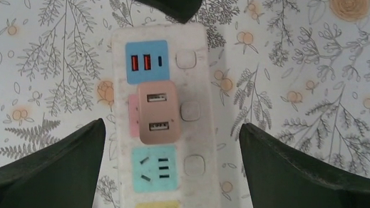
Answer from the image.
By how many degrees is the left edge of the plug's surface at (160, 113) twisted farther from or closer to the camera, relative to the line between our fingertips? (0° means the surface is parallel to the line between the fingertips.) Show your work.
Normal (right, down, forward): [0.07, -0.07, -0.99]
Line between the fingertips: [1.00, 0.00, 0.03]
Result: 2 degrees closer.
